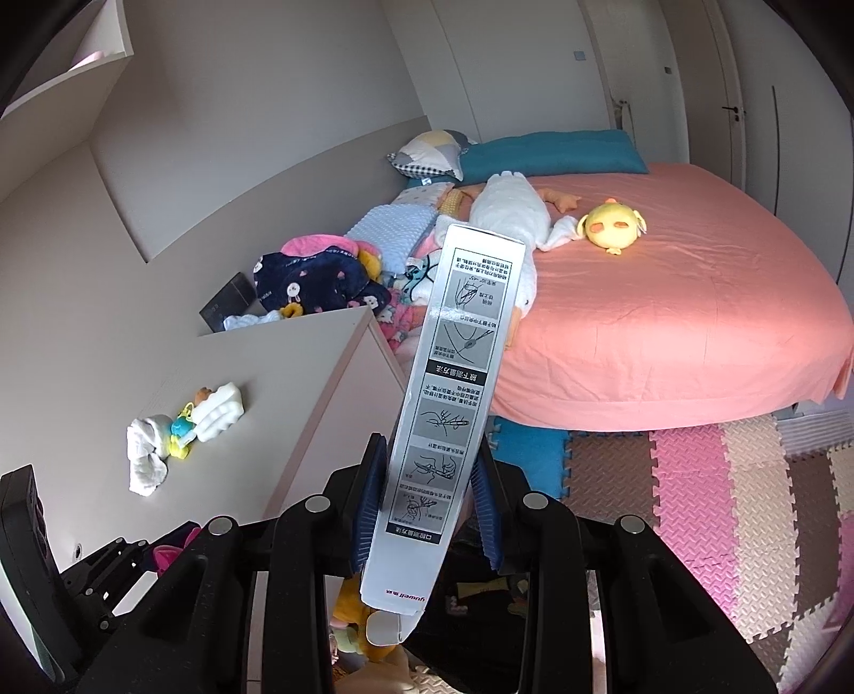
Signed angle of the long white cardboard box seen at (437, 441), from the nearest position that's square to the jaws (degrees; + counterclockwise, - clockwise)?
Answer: -14
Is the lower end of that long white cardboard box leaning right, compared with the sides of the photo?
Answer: No.
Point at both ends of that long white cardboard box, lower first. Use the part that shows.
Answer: (376, 645) and (489, 230)
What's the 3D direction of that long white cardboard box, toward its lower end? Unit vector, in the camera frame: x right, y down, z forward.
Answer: (-0.24, 0.97, 0.03)
